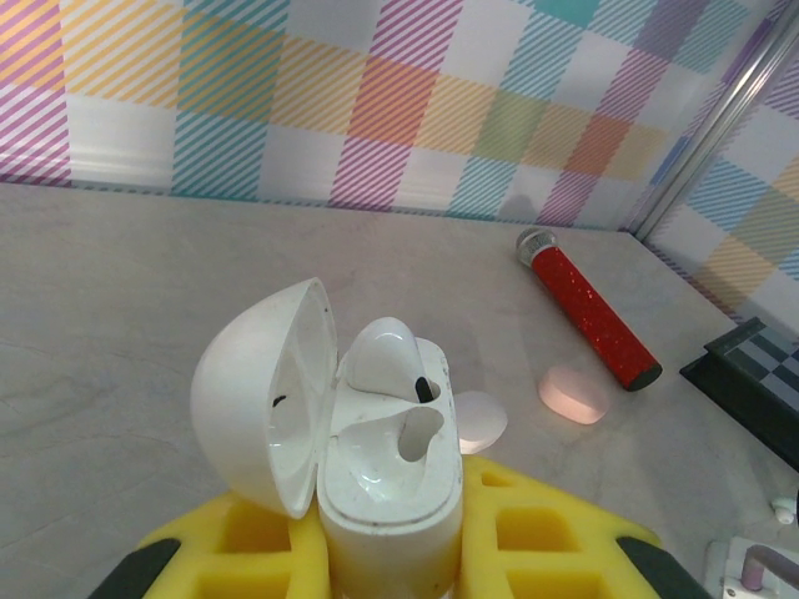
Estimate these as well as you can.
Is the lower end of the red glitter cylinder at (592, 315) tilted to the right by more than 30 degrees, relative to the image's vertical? yes
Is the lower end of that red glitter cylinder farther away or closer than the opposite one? closer
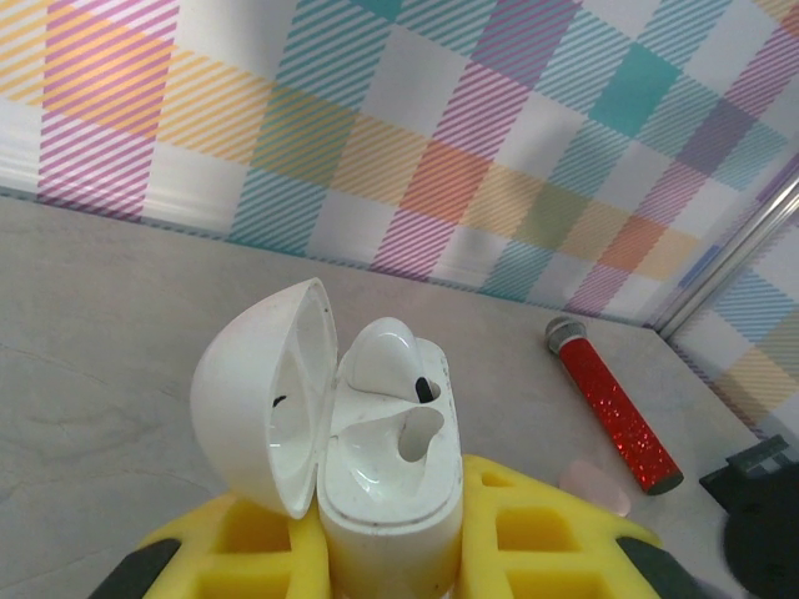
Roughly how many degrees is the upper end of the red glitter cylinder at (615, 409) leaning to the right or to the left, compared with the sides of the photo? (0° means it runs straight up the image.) 34 degrees to the left
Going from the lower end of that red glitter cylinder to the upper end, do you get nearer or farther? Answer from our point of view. farther
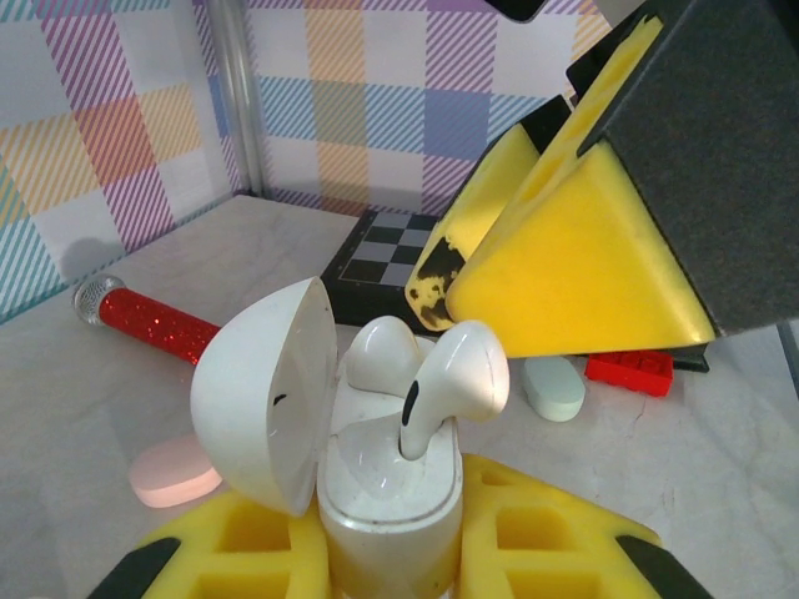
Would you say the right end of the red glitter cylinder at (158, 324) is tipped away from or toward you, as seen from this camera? toward me
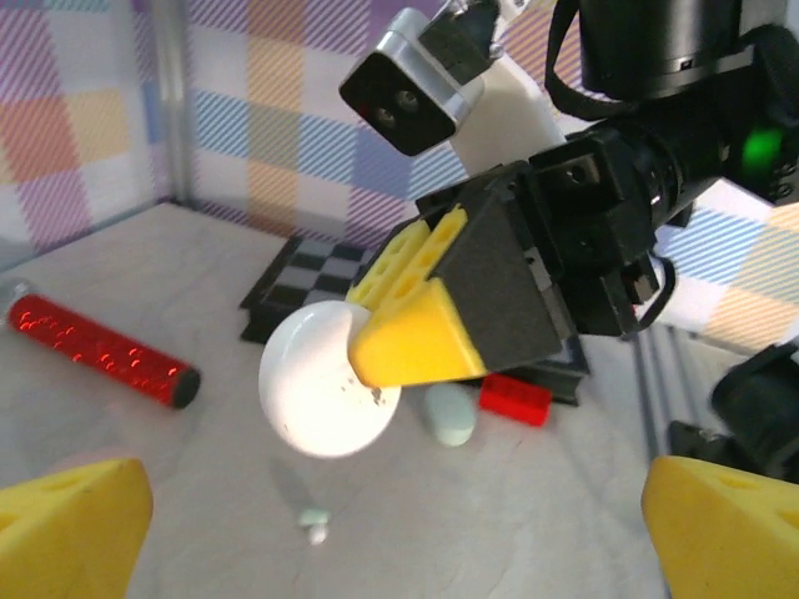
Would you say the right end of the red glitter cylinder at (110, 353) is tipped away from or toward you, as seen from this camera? toward me
